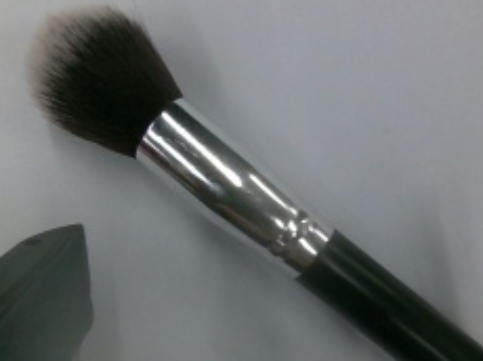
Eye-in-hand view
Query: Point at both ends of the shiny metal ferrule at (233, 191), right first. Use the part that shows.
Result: (312, 258) and (153, 123)
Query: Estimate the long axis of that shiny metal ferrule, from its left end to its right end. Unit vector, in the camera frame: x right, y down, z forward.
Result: (0.76, 0.65, -0.02)
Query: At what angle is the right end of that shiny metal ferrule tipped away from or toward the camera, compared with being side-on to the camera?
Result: 1 deg toward
